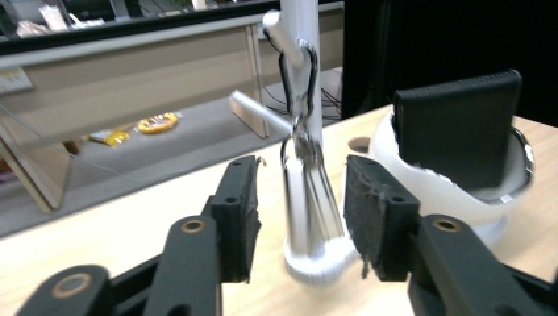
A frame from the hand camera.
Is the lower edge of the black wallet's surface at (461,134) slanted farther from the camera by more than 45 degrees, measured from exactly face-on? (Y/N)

N

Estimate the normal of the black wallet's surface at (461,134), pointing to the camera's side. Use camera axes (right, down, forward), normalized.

[0.01, 0.39, -0.92]

